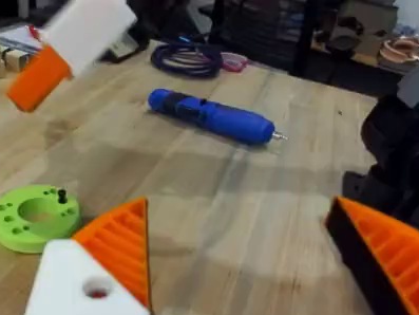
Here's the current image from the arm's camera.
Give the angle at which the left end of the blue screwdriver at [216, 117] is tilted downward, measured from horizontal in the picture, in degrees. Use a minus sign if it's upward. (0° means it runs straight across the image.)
-18

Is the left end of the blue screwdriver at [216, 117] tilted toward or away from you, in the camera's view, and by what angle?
12° away from me

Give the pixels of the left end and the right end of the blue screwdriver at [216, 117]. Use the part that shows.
[149, 95] and [286, 140]

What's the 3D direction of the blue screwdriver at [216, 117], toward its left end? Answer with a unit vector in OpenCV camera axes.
[-0.92, -0.34, 0.19]

